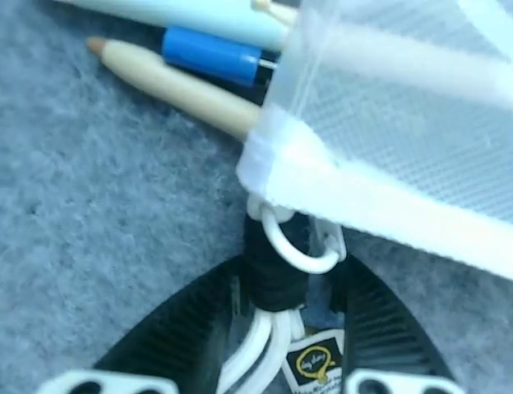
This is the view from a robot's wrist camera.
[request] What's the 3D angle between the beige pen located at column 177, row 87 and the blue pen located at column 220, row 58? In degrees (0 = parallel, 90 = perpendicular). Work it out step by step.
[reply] Ends: right column 254, row 126; left column 87, row 41
Axis, left to right (right, down, forward): (0.90, 0.44, 0.00)
Other ends: right column 274, row 73; left column 162, row 42
Other axis, left to right: (0.96, 0.27, -0.07)
Result: 11 degrees.
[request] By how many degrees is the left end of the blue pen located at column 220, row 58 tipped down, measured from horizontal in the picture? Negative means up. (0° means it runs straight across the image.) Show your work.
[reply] Ends: left column 162, row 42; right column 274, row 73
Result: -15
